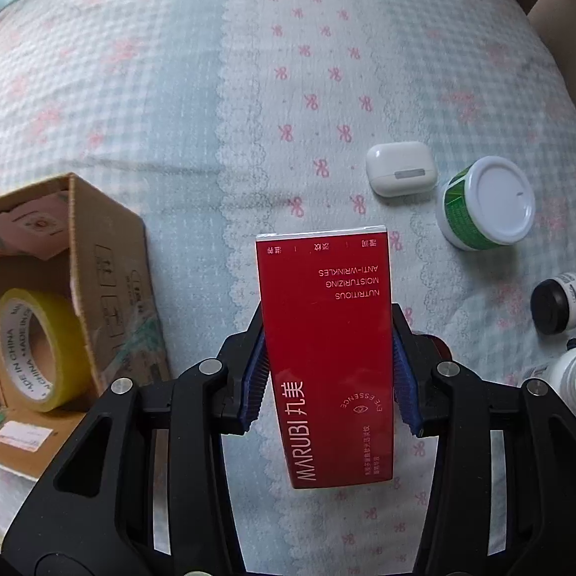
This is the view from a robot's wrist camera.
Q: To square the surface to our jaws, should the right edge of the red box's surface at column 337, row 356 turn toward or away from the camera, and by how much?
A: Turn it toward the camera by 2°.
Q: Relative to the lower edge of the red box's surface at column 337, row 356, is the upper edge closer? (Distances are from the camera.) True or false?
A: True.
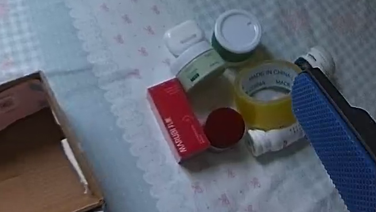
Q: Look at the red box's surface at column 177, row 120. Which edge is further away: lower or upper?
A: Upper.
